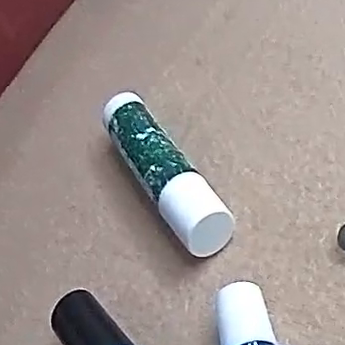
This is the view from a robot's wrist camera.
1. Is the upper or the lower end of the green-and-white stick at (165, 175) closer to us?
Lower.
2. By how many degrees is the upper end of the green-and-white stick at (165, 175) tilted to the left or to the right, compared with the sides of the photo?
Left by 36 degrees.
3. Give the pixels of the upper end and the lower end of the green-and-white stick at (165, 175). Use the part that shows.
(112, 98) and (221, 249)
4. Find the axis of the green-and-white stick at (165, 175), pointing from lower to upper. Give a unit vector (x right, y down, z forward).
x=-0.44, y=-0.54, z=0.72
